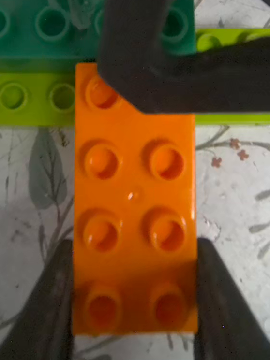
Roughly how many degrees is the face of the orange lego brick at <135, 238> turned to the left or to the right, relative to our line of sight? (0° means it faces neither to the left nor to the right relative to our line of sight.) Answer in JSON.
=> {"direction": "right", "degrees": 7}
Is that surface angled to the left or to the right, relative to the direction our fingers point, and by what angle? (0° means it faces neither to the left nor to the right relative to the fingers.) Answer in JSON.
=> {"direction": "right", "degrees": 10}
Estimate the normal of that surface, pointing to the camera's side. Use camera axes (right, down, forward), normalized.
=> x=0.12, y=0.07, z=-0.99
